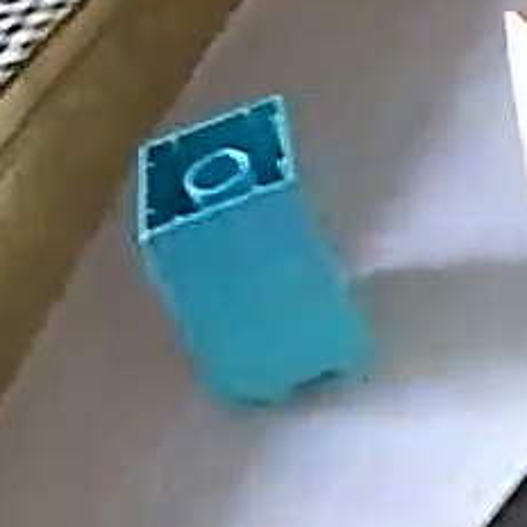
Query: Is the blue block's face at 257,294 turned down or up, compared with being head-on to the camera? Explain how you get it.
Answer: Normal (right, down, forward): (0.03, 0.57, -0.82)
Result: Down
